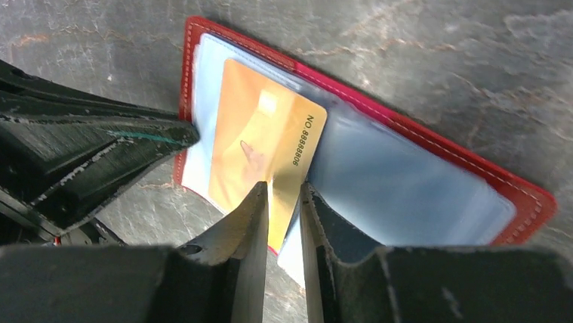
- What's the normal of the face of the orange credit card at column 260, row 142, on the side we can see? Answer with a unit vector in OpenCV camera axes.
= x=-0.52, y=0.36, z=-0.77
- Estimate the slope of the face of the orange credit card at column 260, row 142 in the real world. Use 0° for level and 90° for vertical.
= 2°
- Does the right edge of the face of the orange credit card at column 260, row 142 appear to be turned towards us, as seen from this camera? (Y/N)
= Y
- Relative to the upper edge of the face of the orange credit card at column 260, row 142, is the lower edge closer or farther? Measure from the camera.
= farther
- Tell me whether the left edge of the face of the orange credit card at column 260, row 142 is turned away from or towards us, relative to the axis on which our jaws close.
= away from us
